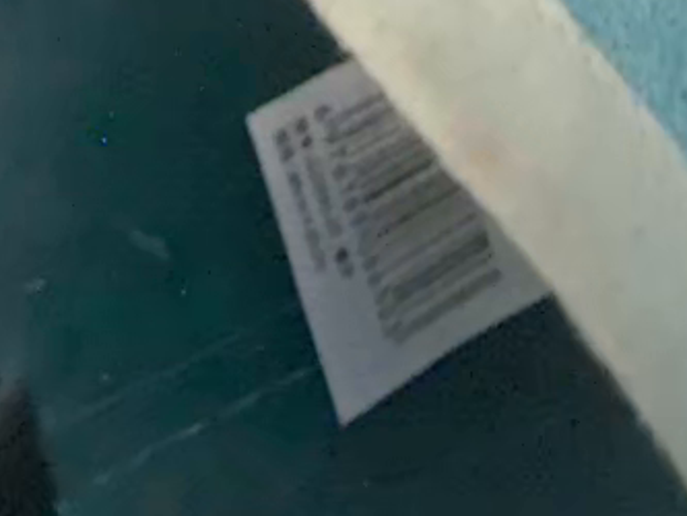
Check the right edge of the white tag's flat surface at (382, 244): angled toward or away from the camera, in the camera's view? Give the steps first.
Normal (right, down, forward): [0.15, 0.28, -0.95]
Result: away

